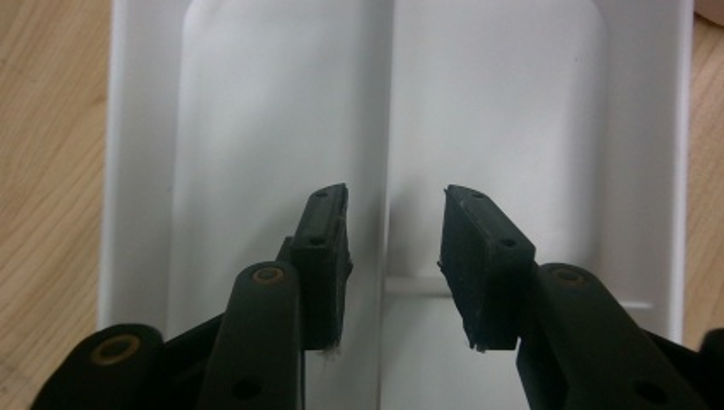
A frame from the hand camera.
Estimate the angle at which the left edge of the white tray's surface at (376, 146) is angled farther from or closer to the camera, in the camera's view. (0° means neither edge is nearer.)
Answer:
Closer to the camera by 3 deg
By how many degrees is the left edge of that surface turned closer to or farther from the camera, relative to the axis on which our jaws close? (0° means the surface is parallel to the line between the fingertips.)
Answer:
Closer to the camera by 1 deg
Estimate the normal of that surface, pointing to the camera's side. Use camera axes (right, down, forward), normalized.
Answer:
[0.01, 0.04, -1.00]
